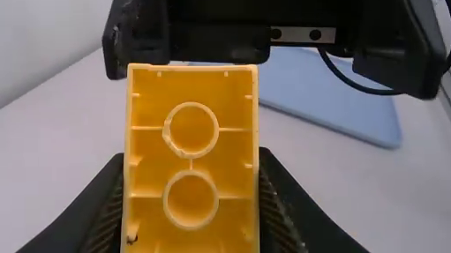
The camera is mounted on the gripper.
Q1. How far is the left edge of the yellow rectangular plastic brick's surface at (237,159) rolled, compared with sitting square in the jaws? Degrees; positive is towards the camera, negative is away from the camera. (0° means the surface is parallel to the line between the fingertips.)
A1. 0

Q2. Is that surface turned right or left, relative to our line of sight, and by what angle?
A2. right by 7 deg

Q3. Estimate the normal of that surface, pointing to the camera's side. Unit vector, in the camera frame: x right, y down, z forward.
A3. x=0.09, y=0.05, z=-0.99

